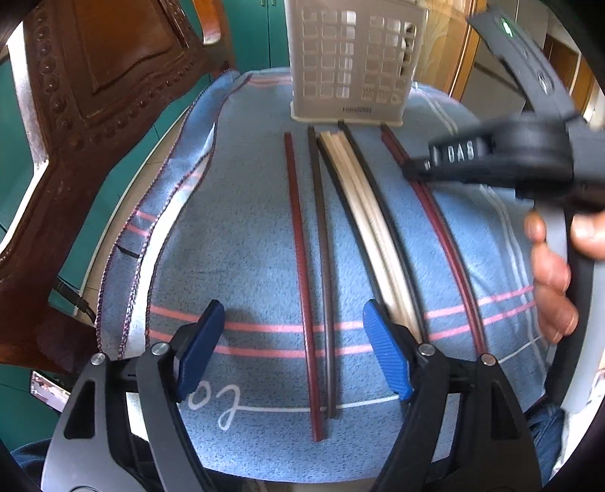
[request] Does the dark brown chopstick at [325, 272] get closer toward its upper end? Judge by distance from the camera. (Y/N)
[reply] N
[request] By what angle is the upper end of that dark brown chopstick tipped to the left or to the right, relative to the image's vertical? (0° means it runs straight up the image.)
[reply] 4 degrees to the left
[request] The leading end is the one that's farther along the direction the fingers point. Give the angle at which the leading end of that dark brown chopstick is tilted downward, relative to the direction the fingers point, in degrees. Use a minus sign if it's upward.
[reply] -43
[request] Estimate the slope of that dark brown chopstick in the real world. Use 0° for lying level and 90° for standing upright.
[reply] 1 degree
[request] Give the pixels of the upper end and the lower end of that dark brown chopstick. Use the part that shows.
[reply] [310, 126] and [331, 418]
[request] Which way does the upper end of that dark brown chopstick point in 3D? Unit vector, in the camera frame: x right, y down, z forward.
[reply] (-0.02, -0.85, 0.52)
